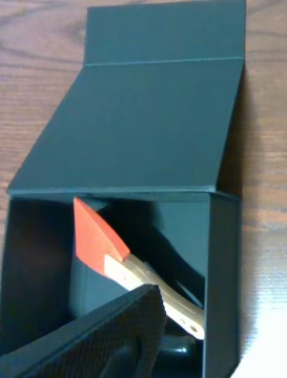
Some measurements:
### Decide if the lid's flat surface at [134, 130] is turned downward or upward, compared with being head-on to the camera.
upward

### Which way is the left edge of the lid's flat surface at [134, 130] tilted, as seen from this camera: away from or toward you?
away from me

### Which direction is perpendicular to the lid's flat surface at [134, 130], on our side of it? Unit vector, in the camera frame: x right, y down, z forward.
x=-0.47, y=-0.54, z=-0.70

